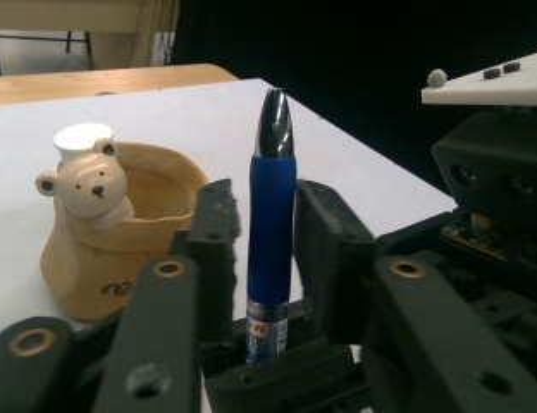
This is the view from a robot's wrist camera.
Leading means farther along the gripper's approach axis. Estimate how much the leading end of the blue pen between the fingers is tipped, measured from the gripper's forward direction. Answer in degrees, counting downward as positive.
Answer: -73
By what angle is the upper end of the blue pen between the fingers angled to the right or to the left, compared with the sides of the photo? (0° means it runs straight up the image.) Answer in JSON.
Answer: {"direction": "right", "degrees": 2}
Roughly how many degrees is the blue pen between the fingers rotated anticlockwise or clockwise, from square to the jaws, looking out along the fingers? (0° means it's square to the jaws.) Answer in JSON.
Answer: {"direction": "clockwise", "degrees": 2}
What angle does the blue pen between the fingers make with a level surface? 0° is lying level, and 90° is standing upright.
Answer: 50°
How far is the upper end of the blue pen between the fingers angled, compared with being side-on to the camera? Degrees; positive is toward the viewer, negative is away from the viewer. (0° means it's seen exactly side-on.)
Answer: 4
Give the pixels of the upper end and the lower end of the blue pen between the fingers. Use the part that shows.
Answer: 278,88 and 266,363
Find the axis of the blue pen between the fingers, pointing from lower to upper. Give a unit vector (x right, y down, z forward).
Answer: [0.04, -1.00, -0.01]
